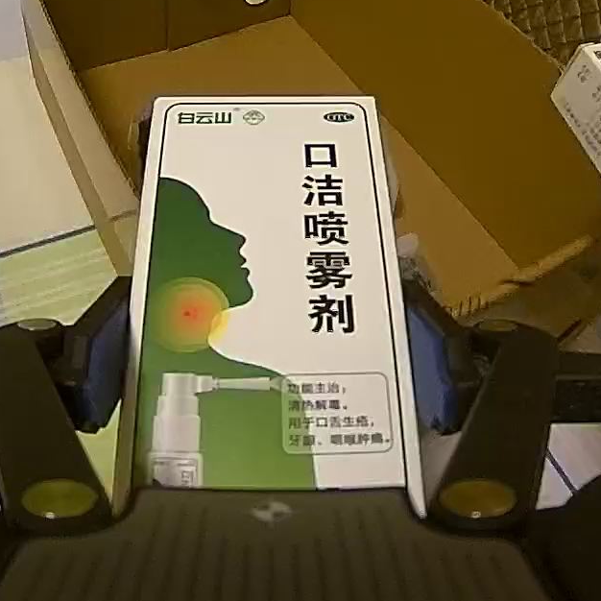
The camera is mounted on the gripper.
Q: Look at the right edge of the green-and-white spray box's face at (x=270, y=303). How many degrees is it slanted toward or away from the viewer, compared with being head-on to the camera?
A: 0°
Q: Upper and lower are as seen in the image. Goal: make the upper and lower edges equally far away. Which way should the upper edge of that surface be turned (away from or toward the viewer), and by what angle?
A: Turn it 28° toward the viewer
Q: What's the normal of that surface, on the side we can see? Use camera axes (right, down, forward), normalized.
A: x=0.03, y=-0.48, z=-0.88
